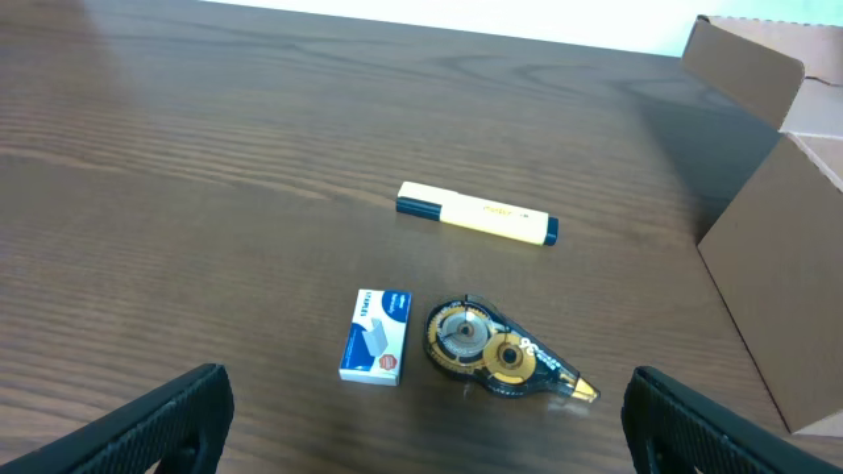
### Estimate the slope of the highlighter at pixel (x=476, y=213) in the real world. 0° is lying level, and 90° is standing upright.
0°

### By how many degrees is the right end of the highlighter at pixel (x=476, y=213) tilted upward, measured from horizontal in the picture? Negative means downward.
-13

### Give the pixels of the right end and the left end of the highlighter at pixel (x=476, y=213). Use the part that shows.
(x=558, y=232) and (x=397, y=195)

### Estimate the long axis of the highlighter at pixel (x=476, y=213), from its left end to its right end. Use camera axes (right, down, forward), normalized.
x=0.96, y=0.23, z=-0.13

